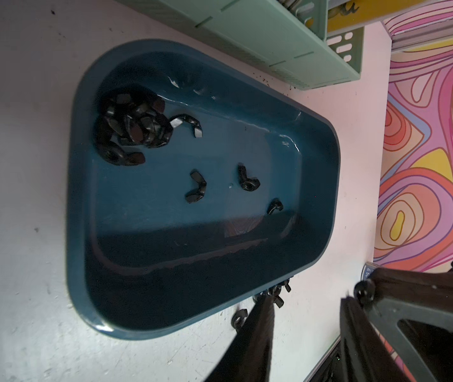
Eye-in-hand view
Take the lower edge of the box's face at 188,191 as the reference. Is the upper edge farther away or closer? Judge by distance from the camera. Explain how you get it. Normal (right, down, forward): [0.54, 0.13, -0.83]
Result: Closer
